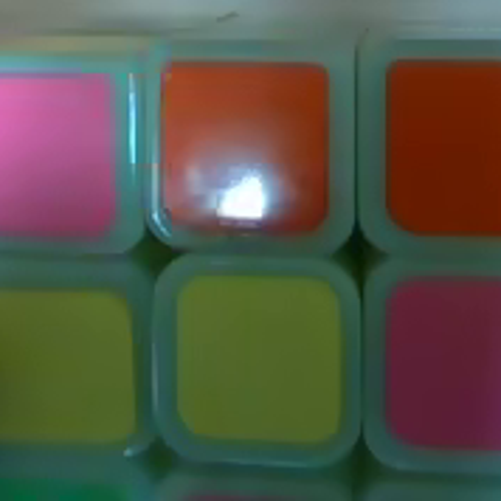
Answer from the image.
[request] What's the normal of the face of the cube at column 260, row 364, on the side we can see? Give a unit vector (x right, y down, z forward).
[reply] x=-0.11, y=0.29, z=-0.95
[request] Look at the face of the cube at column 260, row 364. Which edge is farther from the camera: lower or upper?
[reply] Lower.
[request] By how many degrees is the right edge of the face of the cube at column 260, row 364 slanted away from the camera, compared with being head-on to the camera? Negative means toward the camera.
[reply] -7
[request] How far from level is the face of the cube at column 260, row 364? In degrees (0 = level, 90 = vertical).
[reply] 1°.
